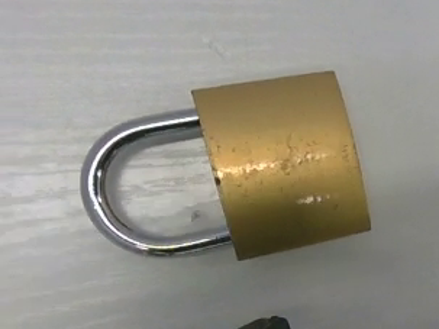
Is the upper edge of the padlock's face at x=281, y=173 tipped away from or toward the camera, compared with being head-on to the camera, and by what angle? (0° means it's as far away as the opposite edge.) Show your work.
Normal (right, down, forward): [-0.06, -0.02, -1.00]
Result: away from the camera by 1°
